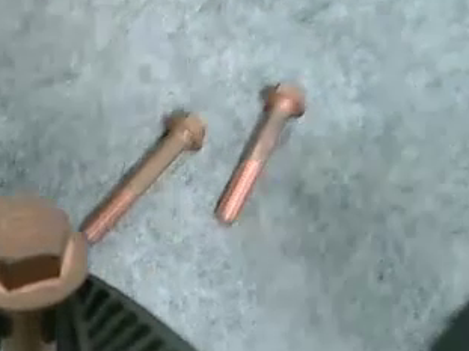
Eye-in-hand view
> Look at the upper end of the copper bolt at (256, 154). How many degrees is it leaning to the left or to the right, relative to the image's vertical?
28° to the right.
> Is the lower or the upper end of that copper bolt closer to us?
The lower end.
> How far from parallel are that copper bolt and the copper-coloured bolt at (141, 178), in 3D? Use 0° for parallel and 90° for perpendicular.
13°.
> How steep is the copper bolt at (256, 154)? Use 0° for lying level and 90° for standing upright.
4°.
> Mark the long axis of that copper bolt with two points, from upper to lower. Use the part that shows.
(292, 85) and (221, 221)
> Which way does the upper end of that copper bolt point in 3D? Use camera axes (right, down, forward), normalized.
x=0.41, y=-0.81, z=0.41
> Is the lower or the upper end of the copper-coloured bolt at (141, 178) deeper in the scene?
The upper end.
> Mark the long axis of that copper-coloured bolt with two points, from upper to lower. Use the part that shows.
(198, 117) and (84, 238)
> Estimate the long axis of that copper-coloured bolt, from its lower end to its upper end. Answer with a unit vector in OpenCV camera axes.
x=0.57, y=-0.67, z=0.47
